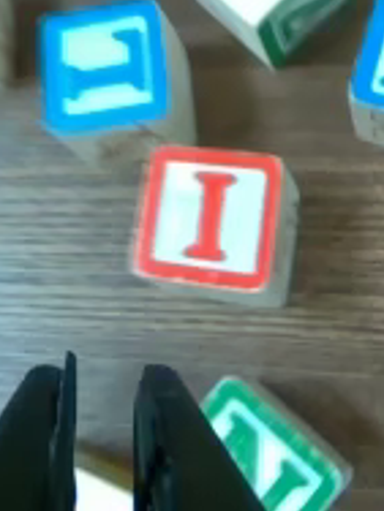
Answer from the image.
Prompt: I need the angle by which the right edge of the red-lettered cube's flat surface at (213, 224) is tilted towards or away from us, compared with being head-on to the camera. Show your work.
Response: Normal (right, down, forward): (-0.22, -0.17, -0.96)
Result: Towards by 12°.

